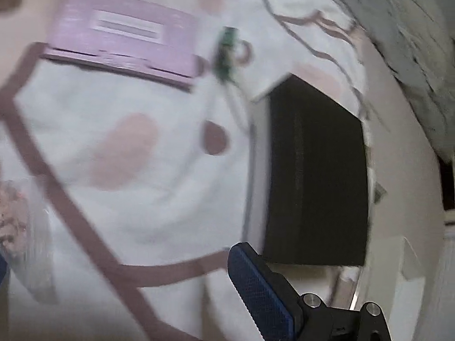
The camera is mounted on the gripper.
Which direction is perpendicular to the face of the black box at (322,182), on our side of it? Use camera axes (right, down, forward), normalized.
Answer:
x=0.53, y=-0.20, z=-0.82
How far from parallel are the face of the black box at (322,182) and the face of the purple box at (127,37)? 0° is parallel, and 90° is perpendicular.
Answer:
2 degrees
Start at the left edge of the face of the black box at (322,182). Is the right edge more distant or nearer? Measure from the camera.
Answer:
More distant
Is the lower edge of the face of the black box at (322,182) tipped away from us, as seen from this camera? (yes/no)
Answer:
No
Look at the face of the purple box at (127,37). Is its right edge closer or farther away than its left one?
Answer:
Farther away
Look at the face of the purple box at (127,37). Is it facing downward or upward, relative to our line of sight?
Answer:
Upward
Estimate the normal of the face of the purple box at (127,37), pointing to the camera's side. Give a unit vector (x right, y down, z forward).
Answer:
x=0.55, y=-0.17, z=-0.82
